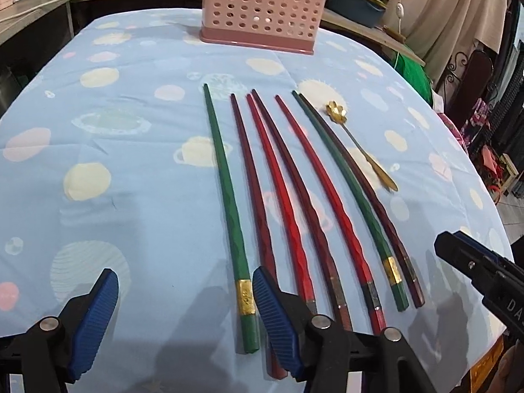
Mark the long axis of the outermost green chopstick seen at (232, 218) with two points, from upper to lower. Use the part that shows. (204, 83) and (251, 353)
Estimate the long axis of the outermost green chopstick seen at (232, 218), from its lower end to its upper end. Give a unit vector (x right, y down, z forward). x=-0.22, y=-0.80, z=0.55
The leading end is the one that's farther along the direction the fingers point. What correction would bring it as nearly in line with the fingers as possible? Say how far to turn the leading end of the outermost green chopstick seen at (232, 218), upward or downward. Turn it down by 39 degrees
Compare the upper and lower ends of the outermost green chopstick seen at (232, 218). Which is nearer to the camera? Lower
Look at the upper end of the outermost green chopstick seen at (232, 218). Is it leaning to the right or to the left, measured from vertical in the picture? Left
